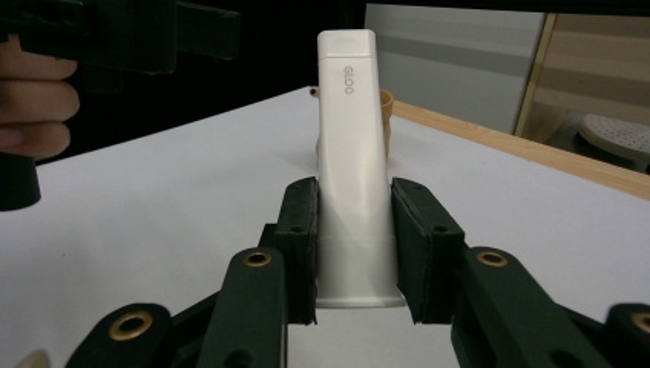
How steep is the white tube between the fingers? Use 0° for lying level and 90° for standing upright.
38°

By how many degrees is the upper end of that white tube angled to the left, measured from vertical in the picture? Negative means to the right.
4

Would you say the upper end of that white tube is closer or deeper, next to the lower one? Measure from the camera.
deeper

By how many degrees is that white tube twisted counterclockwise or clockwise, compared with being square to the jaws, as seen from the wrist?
CCW by 2°

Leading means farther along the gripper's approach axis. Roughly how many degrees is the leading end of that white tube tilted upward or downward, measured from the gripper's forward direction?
up by 53°

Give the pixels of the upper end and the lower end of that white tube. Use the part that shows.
x=344, y=29 and x=362, y=307

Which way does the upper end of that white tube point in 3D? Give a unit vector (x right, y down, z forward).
[-0.03, -0.94, 0.33]

